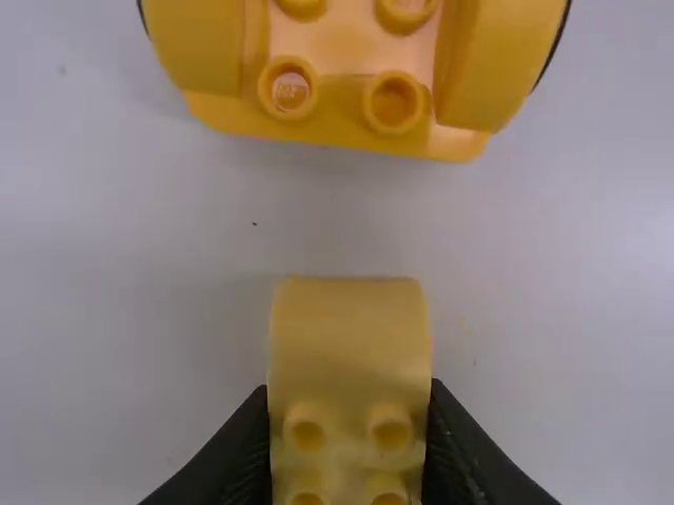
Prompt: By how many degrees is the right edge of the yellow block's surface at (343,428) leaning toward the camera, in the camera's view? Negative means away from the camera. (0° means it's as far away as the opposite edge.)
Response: -1

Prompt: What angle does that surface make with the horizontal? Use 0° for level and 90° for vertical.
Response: 8 degrees

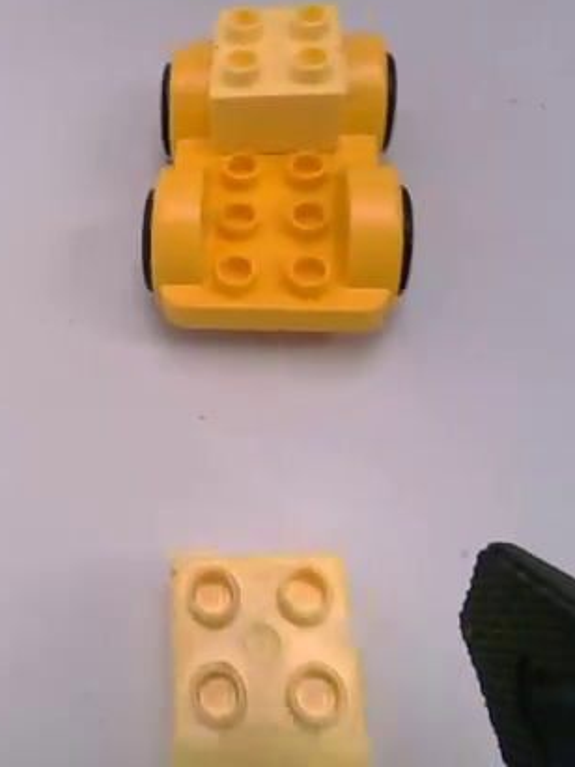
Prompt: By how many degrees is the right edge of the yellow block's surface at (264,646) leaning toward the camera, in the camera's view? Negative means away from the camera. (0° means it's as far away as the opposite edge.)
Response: -1

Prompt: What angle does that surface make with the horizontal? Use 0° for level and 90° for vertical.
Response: 2 degrees

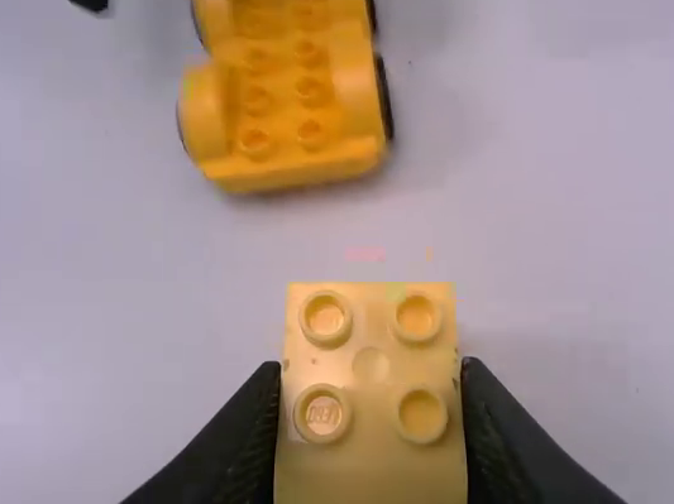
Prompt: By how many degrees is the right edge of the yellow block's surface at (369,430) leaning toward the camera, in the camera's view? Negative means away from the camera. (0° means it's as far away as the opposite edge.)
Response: 0

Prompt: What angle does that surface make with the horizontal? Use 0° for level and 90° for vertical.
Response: 9 degrees

